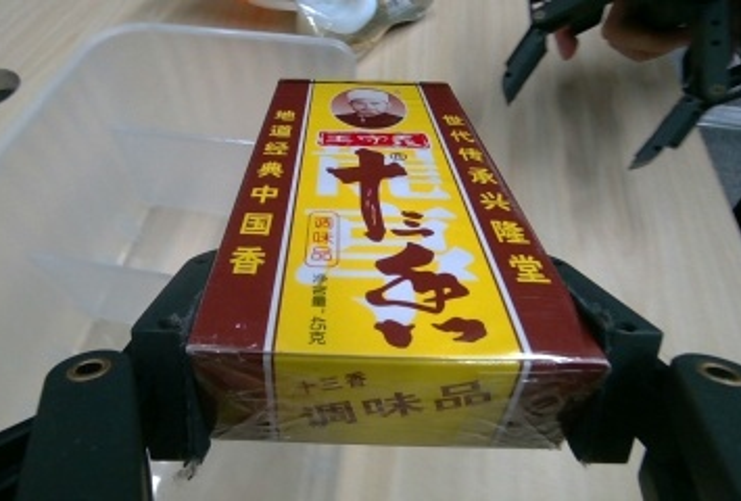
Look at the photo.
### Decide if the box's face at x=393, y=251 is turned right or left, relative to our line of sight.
Right

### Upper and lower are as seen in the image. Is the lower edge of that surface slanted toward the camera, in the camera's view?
Yes

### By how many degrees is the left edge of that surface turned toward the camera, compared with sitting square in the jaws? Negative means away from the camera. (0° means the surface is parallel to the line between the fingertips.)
2

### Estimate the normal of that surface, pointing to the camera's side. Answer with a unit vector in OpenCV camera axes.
[0.08, -0.75, -0.66]

